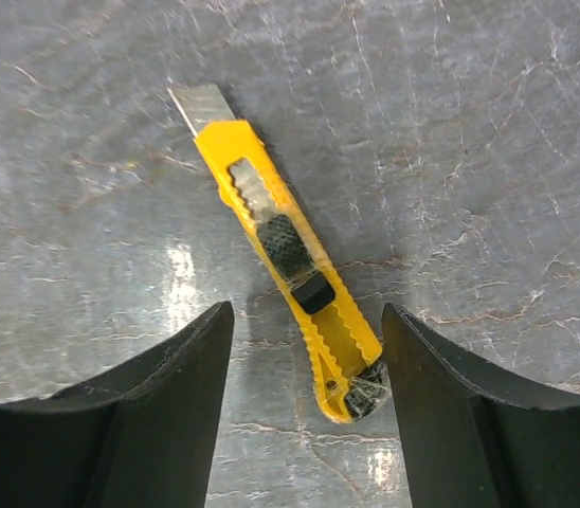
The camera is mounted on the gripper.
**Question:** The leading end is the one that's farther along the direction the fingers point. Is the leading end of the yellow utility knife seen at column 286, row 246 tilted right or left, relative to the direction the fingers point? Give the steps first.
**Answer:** Ends: upper column 190, row 78; lower column 378, row 408
Axis, lower to upper (right, down, forward): x=-0.49, y=-0.87, z=0.03
Fingers: x=0.03, y=-0.76, z=0.65
Result: left

